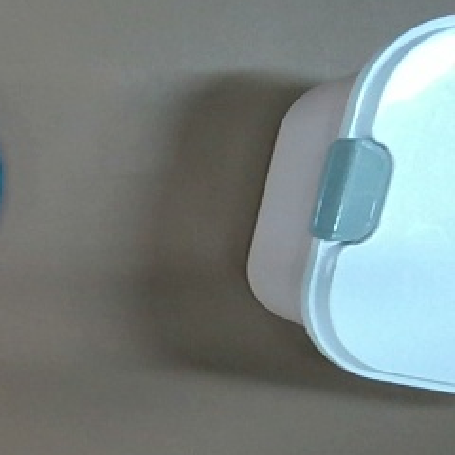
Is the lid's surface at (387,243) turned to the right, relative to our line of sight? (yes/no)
yes
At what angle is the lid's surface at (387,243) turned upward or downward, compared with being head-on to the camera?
8 degrees downward
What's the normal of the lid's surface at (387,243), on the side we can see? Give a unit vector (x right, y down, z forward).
(0.48, 0.08, -0.87)
